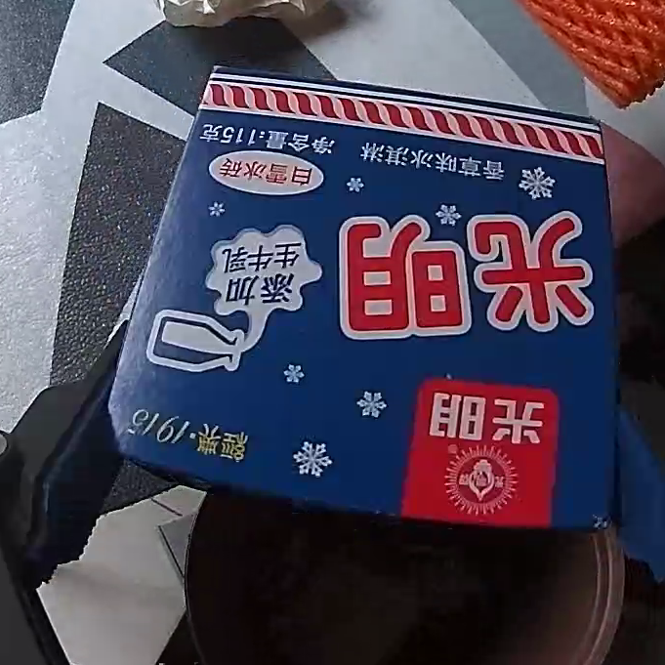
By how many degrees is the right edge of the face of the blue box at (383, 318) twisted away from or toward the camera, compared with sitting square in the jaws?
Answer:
toward the camera by 2 deg
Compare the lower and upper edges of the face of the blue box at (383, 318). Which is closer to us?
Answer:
the lower edge
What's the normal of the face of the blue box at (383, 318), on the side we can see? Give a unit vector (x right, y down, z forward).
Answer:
[-0.04, -0.30, -0.95]
